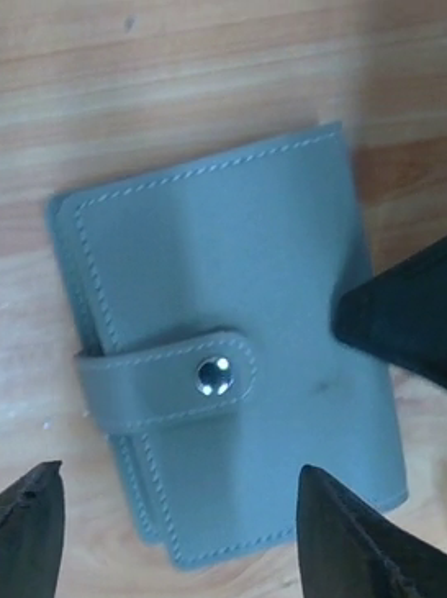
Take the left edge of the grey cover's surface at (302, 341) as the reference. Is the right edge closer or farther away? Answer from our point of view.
farther away
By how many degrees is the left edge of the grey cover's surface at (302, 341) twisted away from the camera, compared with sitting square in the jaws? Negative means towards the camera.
-5
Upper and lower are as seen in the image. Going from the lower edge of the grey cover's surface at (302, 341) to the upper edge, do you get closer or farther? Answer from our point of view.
closer
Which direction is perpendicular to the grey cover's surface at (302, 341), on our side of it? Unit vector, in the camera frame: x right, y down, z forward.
(0.16, 0.08, -0.98)
